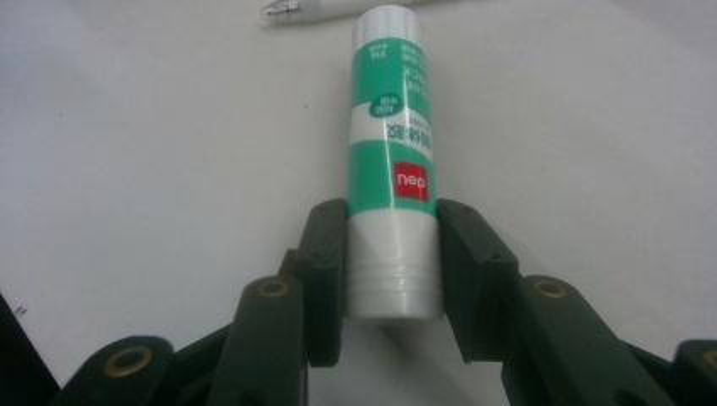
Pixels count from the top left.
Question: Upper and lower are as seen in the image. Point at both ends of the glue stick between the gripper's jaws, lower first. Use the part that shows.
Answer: (393, 319) and (391, 5)

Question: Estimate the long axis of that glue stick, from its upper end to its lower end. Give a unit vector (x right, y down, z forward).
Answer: [-0.03, 0.94, -0.34]

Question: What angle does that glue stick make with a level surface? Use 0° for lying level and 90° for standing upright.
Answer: 0 degrees.

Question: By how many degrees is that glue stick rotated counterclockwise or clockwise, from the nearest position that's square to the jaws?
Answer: CW by 2 degrees.

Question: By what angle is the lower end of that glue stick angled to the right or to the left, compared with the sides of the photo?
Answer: 0 degrees.

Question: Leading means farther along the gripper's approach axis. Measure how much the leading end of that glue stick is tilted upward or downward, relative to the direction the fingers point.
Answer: Up by 53 degrees.

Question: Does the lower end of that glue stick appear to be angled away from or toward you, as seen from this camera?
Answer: Toward.

